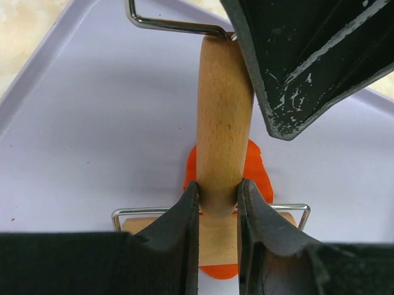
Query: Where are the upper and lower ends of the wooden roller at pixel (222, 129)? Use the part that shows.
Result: (226, 37) and (219, 218)
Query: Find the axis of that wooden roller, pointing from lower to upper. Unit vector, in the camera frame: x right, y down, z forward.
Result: x=-0.01, y=-0.87, z=-0.48
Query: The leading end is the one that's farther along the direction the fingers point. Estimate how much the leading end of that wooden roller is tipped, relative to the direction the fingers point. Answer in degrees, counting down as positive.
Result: -70
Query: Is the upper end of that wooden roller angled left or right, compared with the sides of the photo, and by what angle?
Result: Right by 2 degrees
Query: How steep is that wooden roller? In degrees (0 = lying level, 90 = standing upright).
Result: 41 degrees
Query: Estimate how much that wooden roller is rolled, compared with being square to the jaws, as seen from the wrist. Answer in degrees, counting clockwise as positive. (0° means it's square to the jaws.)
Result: 2
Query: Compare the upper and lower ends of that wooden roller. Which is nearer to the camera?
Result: Upper
